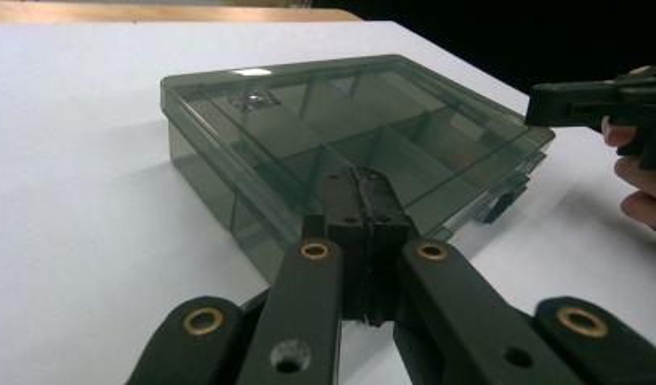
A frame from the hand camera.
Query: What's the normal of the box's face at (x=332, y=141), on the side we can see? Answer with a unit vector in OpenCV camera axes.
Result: [0.26, -0.75, -0.61]
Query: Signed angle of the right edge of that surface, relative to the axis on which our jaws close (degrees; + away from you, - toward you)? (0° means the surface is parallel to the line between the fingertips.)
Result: 14
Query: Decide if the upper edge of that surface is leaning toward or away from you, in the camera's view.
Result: Away from me.
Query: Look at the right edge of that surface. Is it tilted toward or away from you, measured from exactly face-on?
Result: Away from me.
